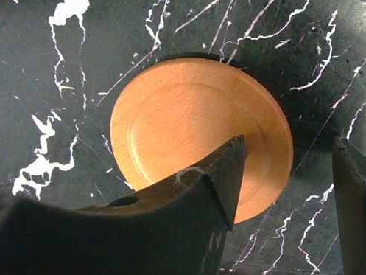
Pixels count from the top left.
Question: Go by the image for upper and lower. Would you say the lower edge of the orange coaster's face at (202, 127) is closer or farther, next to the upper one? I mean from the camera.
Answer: Farther.

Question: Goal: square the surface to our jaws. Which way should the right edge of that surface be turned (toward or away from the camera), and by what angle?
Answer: Turn it 5 degrees away from the camera.

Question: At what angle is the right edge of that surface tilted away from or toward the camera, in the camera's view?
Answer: 22 degrees toward.

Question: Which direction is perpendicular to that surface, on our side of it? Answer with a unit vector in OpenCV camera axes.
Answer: x=-0.39, y=0.44, z=-0.81

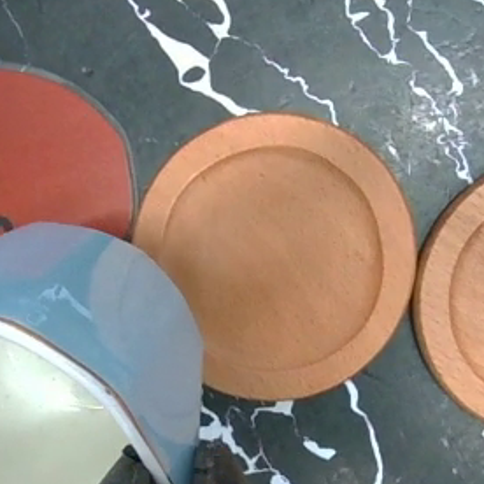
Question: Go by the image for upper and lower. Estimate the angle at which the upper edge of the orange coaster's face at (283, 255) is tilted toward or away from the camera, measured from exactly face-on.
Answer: 3 degrees toward.

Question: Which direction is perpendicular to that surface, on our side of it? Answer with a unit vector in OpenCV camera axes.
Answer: x=-0.08, y=0.04, z=-1.00

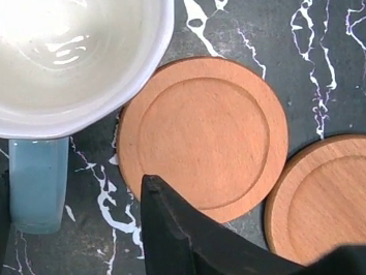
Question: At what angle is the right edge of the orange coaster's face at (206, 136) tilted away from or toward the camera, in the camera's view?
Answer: 13 degrees away.

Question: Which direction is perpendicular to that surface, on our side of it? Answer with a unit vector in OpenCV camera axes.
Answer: x=0.17, y=0.15, z=-0.97

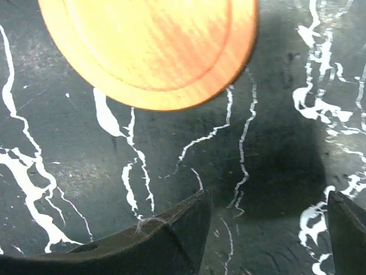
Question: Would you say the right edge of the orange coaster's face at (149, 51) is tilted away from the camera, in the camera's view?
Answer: No.

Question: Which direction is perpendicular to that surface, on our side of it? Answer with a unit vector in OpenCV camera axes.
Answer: x=-0.26, y=0.27, z=-0.93

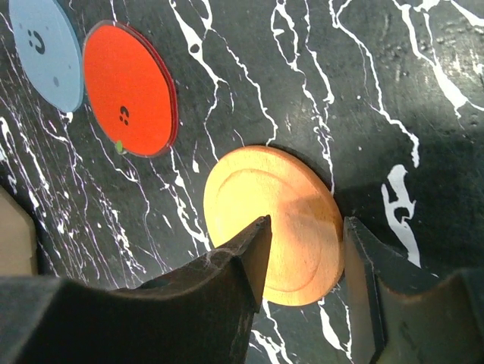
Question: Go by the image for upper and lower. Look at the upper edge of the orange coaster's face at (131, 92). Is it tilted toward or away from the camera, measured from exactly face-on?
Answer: Toward.

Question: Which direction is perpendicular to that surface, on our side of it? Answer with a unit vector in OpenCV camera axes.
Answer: x=-0.67, y=0.30, z=-0.68

